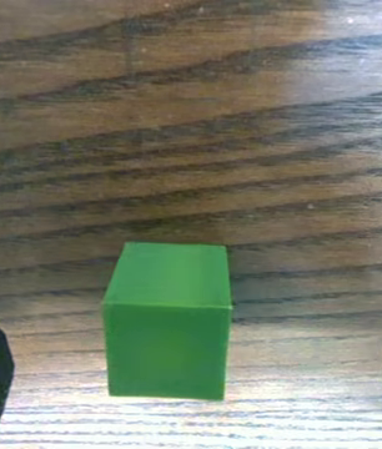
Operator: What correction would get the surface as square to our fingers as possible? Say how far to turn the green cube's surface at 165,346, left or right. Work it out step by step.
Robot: Normal (right, down, forward): x=-0.03, y=0.37, z=-0.93
Fingers: x=0.03, y=-0.47, z=0.88
Result: 0 degrees
